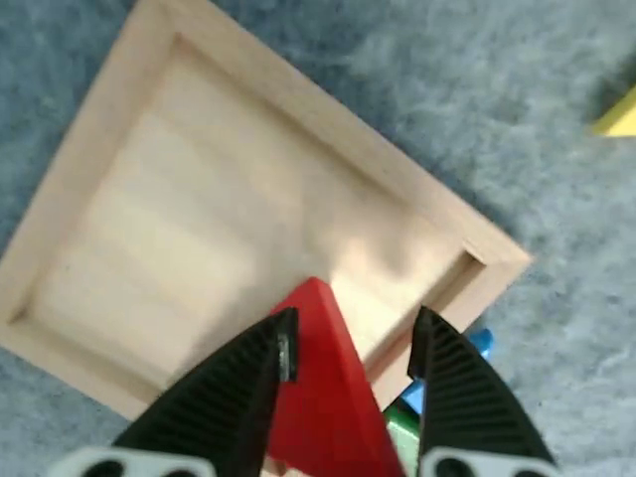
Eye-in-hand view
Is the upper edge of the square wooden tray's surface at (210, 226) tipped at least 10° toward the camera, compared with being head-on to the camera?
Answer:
Yep
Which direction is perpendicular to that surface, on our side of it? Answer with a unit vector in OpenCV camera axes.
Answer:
(-0.03, 0.34, -0.94)
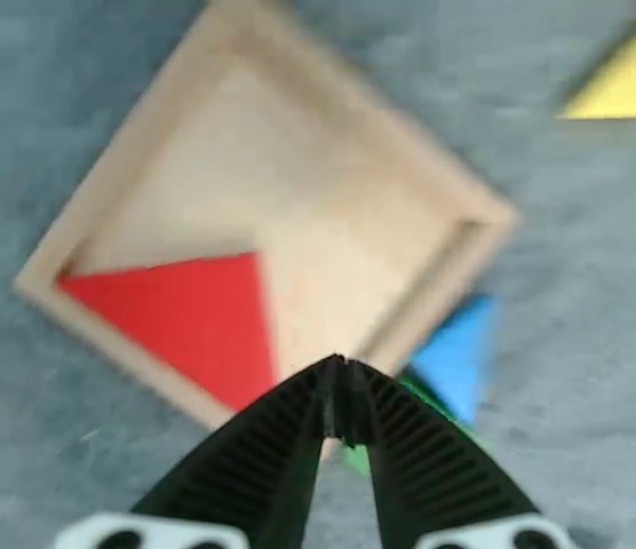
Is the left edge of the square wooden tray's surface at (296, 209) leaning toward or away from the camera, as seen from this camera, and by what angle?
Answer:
Away by 8°
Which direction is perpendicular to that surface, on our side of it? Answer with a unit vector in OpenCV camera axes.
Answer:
(-0.10, 0.14, -0.98)
